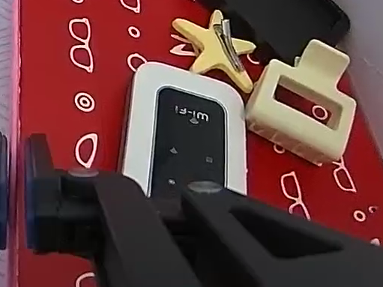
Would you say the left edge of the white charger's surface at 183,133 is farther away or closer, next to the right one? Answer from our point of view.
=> Closer
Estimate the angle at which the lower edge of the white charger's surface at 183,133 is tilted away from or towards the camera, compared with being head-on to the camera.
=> Towards the camera by 34 degrees
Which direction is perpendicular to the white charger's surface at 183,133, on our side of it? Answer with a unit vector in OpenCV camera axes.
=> [0.40, -0.50, -0.77]
